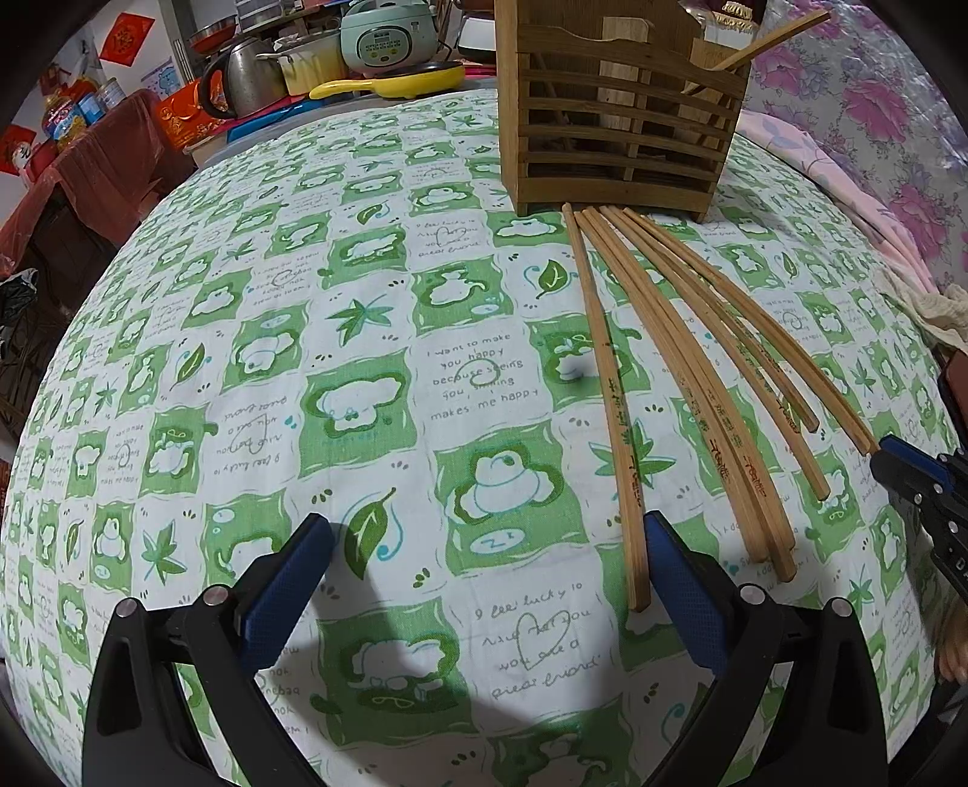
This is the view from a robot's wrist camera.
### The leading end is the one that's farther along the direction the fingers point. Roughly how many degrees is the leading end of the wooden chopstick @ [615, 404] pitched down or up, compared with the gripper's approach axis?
Up by 45 deg

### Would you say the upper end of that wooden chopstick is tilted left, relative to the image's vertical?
Yes

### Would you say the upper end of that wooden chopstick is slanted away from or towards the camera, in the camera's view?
Away

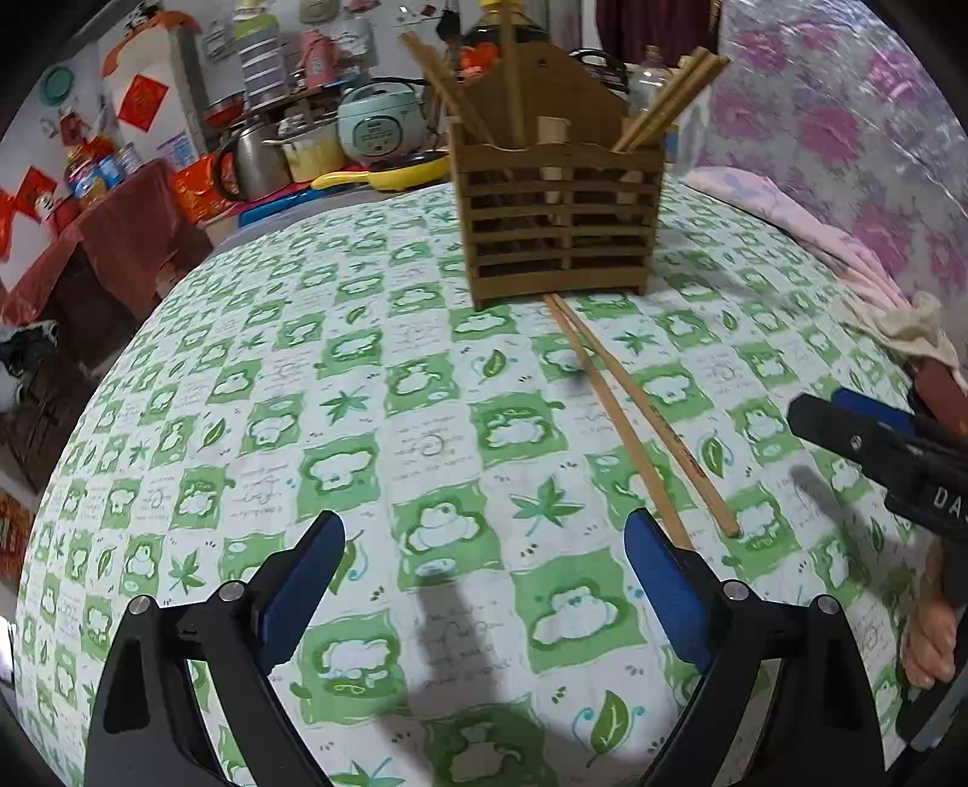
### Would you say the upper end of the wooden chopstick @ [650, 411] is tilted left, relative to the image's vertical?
Yes

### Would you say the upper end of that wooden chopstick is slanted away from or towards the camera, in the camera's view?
Away

